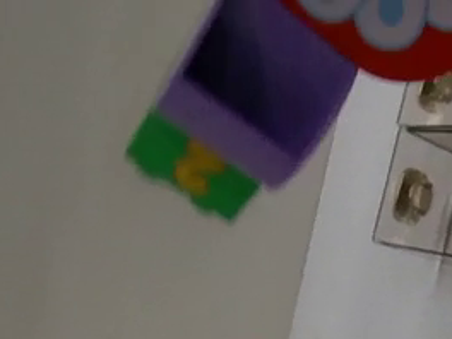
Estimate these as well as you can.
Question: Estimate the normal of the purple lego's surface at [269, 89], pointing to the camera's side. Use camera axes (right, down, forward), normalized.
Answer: x=-0.11, y=0.19, z=-0.98

